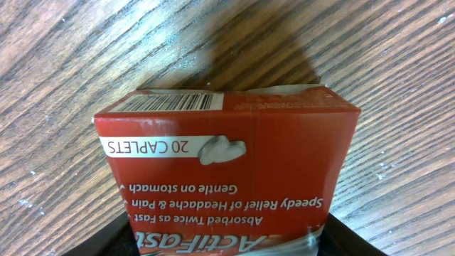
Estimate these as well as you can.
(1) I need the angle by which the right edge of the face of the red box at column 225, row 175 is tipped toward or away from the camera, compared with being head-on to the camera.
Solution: toward by 2°
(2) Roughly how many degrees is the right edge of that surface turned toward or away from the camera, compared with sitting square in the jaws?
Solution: toward by 2°
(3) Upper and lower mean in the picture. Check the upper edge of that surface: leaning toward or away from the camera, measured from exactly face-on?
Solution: toward
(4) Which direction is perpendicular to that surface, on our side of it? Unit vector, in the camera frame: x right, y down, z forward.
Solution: (-0.03, 0.33, -0.94)
